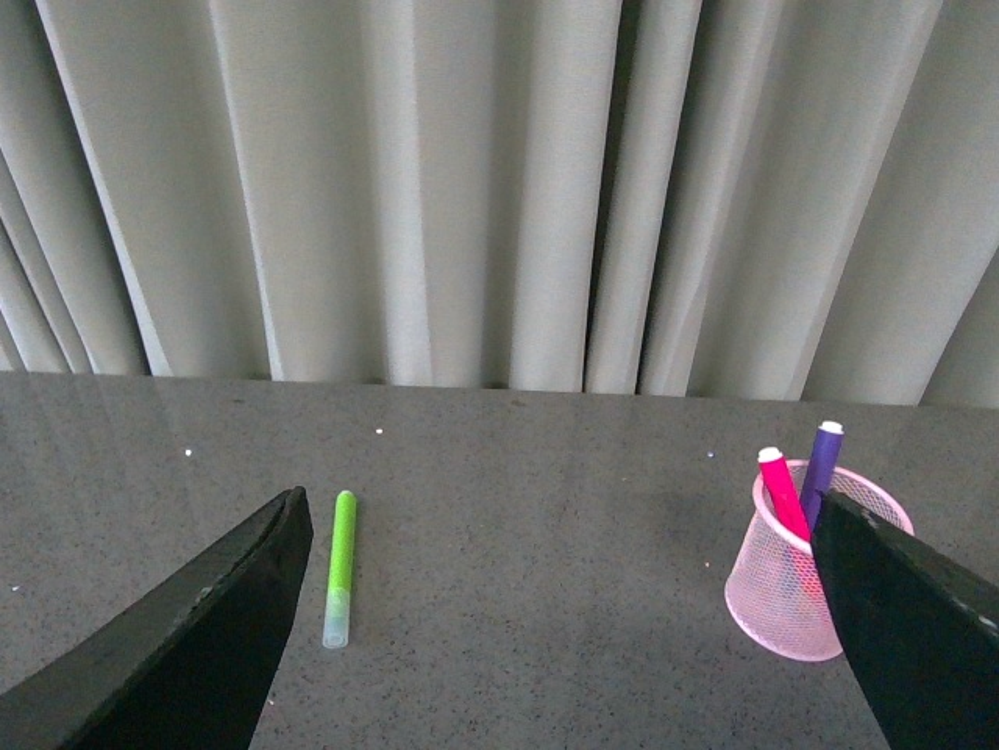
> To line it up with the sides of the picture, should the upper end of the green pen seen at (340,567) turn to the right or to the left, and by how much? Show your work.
Ends: upper (347,491); lower (334,647)
Result: Turn it 5° left
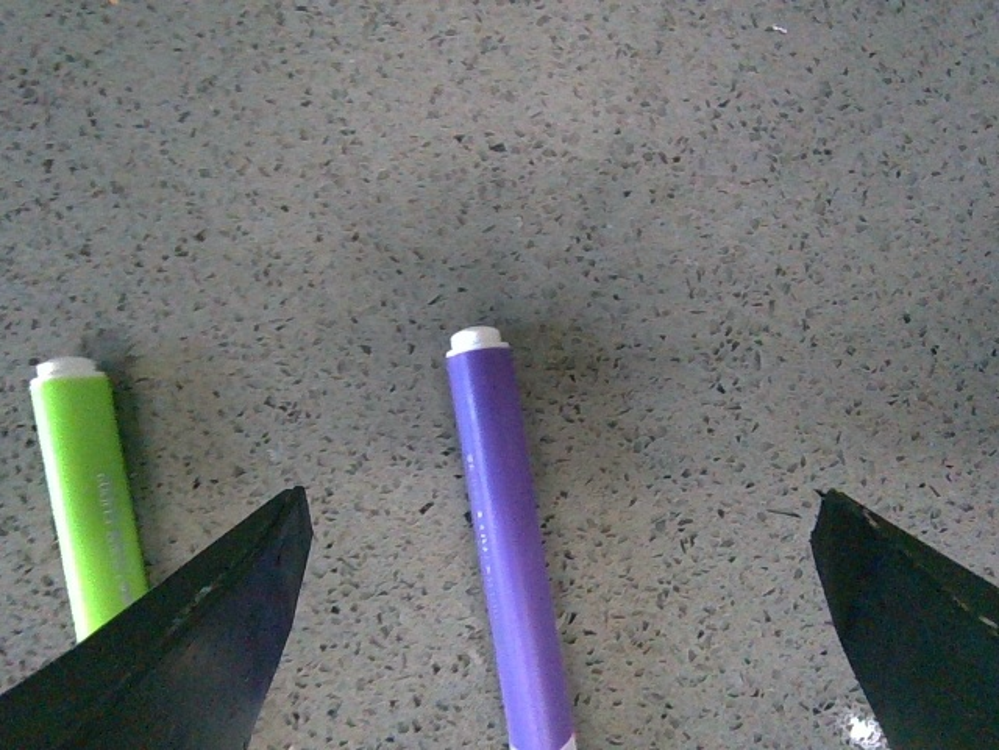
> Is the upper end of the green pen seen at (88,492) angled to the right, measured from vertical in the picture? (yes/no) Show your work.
Ends: upper (62,357); lower (115,629)
Result: No
